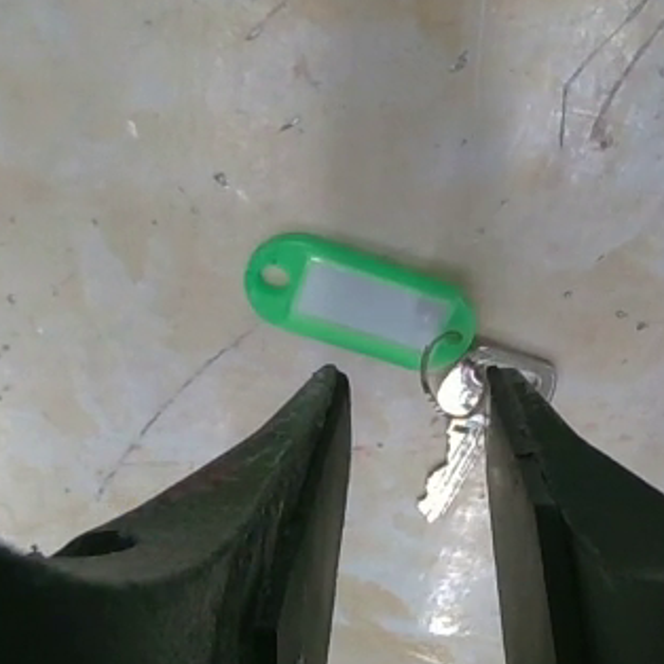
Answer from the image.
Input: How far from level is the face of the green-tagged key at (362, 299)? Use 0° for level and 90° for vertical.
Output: 0 deg.
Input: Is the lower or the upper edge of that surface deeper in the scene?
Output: The lower edge.
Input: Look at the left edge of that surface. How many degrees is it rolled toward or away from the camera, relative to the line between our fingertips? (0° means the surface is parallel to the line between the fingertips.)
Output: 1 deg toward the camera.
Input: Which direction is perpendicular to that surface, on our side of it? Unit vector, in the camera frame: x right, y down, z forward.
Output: (-0.09, 0.56, -0.82)
